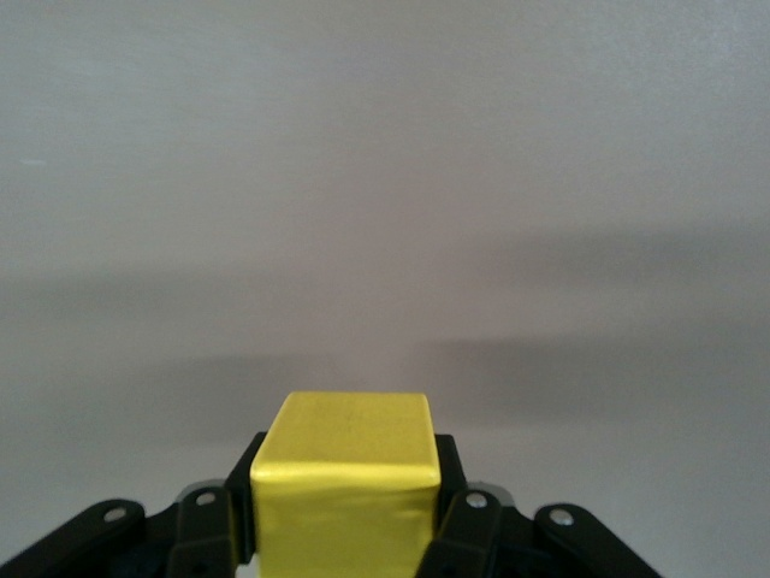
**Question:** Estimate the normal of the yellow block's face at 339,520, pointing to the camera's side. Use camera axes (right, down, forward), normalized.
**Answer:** x=0.00, y=0.24, z=-0.97

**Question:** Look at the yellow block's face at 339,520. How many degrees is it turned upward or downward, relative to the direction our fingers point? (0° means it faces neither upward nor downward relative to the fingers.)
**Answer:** 8° downward.

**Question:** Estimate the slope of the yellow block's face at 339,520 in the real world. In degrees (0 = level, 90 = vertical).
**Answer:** 3°.

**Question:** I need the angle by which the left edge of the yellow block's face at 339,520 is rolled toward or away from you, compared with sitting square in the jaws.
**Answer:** 0°.

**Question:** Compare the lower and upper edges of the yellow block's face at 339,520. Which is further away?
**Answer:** The lower edge.

